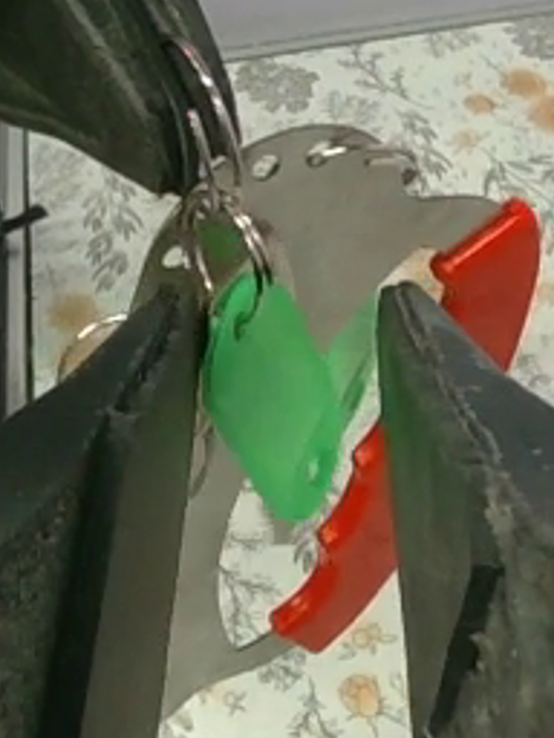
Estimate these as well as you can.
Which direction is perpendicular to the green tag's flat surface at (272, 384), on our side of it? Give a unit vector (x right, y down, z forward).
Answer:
x=0.28, y=0.49, z=-0.82
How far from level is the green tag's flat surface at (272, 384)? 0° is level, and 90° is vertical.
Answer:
70°
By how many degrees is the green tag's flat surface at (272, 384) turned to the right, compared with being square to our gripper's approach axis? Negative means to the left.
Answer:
20
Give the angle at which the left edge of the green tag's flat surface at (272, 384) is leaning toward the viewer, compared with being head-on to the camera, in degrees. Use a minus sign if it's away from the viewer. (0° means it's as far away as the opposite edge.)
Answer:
19
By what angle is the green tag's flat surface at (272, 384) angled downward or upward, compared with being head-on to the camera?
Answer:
32° down
